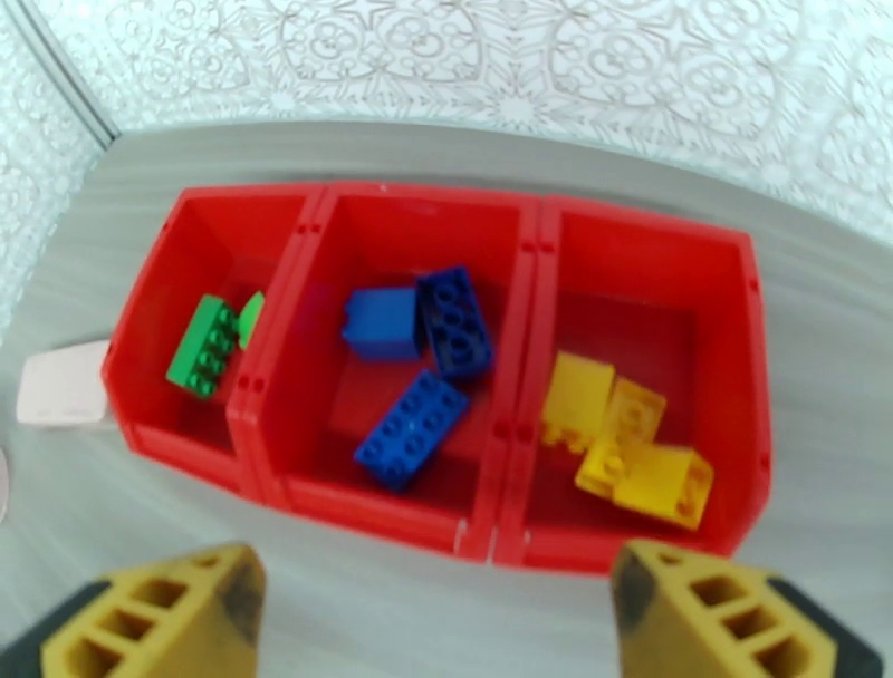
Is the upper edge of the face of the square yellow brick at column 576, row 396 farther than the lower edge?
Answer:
yes
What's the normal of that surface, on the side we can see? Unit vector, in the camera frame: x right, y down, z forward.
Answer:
(-0.12, -0.36, -0.92)
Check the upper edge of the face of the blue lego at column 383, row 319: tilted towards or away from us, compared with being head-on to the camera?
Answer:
away
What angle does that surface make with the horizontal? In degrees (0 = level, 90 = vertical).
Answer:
1 deg
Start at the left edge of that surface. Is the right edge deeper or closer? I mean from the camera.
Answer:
closer
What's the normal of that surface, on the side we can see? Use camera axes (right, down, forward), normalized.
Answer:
(-0.10, -0.40, -0.91)
